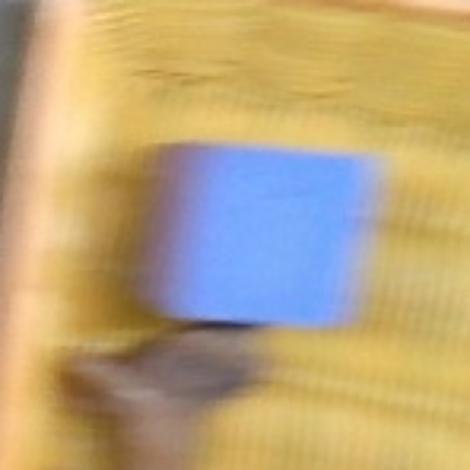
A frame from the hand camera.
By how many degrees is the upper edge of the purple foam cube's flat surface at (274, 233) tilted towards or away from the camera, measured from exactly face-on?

0°

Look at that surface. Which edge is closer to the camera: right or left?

the left edge

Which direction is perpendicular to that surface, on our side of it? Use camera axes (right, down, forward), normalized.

[0.29, 0.00, -0.96]

